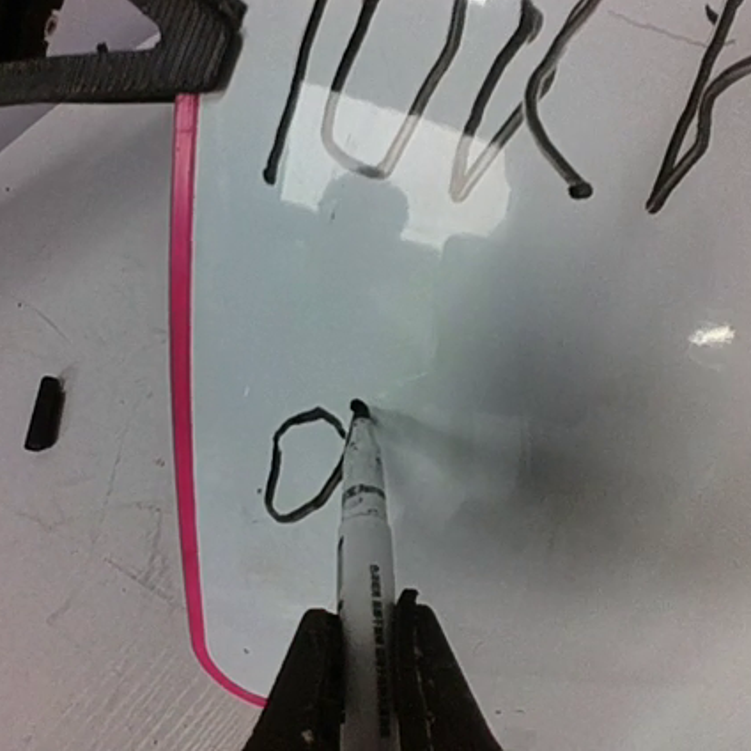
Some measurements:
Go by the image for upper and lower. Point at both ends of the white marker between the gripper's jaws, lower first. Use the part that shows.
<370, 750> and <360, 401>
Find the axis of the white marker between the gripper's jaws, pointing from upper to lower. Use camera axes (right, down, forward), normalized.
(0.04, 0.51, -0.86)
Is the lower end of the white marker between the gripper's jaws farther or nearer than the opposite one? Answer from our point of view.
nearer
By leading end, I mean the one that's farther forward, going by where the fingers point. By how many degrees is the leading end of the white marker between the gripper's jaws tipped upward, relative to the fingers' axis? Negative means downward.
0
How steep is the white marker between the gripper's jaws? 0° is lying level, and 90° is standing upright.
30 degrees
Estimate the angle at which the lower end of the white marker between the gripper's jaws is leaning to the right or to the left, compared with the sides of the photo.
2 degrees right
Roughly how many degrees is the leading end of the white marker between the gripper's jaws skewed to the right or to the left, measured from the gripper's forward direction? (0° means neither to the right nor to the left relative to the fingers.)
1 degree left
